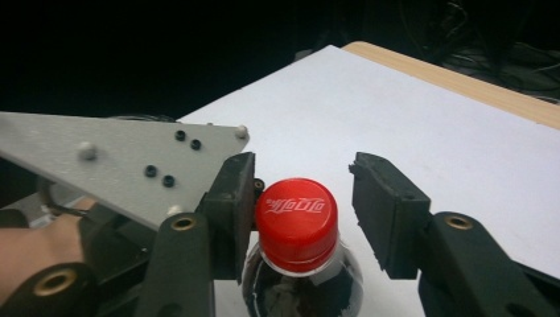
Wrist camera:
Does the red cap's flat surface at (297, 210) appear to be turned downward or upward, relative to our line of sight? Upward
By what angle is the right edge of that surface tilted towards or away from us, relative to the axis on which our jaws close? 4° towards us
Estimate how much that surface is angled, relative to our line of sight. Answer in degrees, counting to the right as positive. -1
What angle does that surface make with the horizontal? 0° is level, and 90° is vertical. 4°
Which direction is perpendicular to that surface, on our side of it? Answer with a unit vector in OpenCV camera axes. x=-0.06, y=-0.74, z=-0.67
